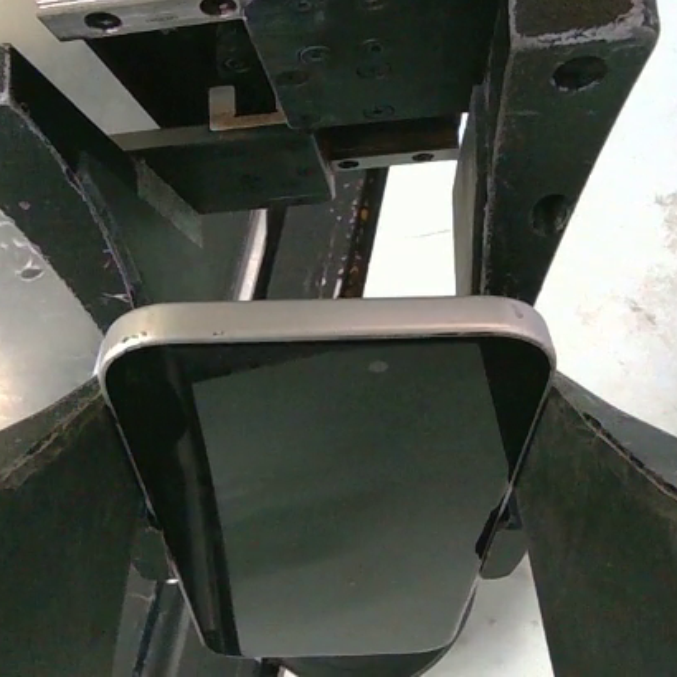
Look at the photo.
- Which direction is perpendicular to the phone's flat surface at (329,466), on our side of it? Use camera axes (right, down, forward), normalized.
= x=0.04, y=0.71, z=-0.71
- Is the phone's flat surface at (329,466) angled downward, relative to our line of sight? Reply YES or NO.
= YES
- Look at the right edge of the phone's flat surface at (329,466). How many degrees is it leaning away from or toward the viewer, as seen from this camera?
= away by 3°
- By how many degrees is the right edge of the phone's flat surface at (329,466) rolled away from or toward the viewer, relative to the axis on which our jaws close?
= away by 2°
